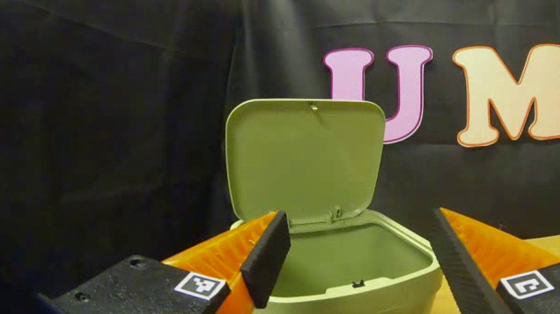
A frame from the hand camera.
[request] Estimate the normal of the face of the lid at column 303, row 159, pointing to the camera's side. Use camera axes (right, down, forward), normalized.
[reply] (0.17, 0.33, -0.93)
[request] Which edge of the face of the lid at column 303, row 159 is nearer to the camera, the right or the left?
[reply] left
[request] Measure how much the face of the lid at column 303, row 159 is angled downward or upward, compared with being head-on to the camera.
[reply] 20° down
